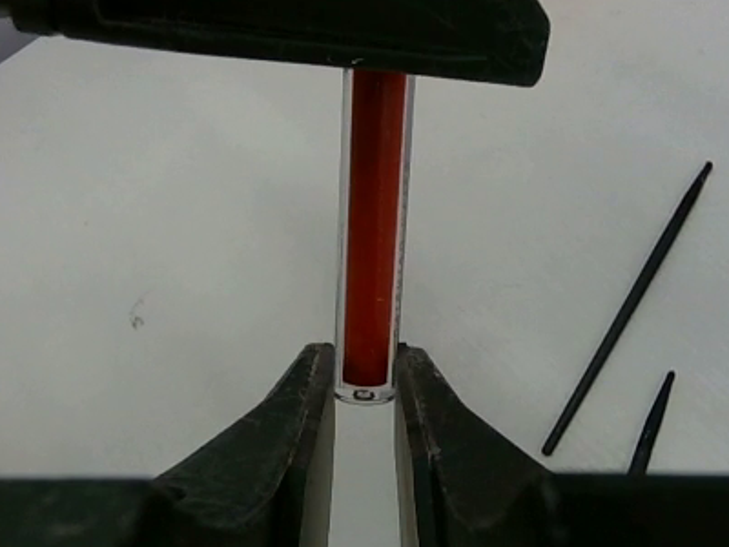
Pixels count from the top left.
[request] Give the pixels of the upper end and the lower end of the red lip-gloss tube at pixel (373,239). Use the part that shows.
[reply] (384,72) and (361,404)
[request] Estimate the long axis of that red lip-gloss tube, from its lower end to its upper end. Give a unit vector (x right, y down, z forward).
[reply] (0.07, -0.98, -0.20)
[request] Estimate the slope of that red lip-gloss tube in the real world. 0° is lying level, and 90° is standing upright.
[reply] 40°
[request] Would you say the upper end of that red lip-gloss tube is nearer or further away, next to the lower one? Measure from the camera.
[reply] nearer
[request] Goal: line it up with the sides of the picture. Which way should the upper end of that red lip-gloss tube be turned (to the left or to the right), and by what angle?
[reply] turn it left by 4°
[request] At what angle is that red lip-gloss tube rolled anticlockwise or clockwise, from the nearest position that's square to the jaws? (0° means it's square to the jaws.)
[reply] clockwise by 6°
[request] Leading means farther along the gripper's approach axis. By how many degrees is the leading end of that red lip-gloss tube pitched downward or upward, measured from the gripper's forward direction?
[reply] up by 52°
